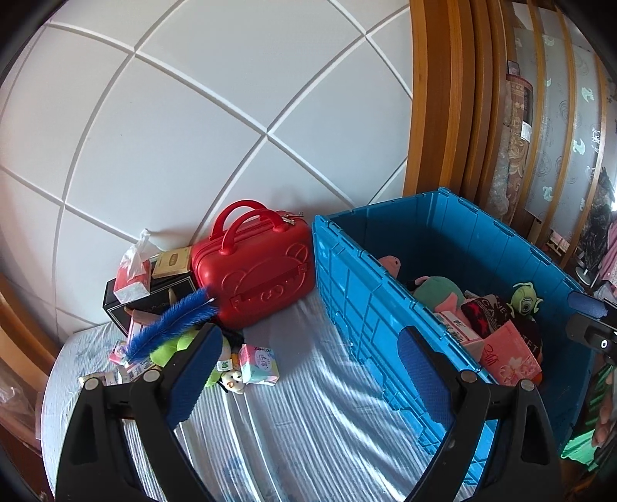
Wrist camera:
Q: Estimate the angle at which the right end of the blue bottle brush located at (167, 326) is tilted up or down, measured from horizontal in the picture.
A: 36 degrees up.
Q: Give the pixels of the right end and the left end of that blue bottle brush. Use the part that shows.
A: (212, 295) and (124, 358)
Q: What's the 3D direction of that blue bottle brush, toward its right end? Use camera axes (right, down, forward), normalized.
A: x=0.83, y=-0.54, z=0.11
